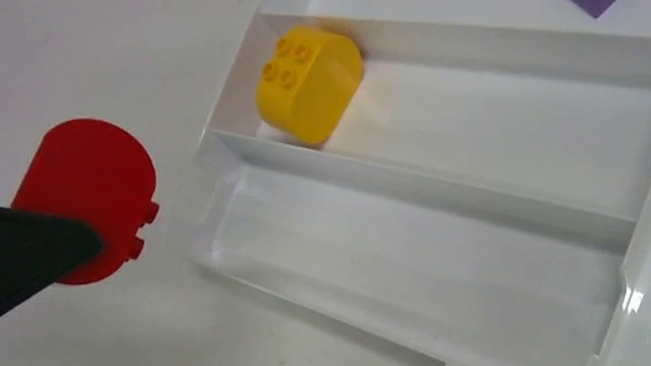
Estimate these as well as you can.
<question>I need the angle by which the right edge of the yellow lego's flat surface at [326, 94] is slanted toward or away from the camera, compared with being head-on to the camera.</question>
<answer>40 deg away</answer>
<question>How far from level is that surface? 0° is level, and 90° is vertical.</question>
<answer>88 deg</answer>
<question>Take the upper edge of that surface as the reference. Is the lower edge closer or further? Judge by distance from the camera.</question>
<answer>Further</answer>
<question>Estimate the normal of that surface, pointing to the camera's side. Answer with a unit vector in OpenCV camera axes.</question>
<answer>(0.63, 0.32, -0.71)</answer>
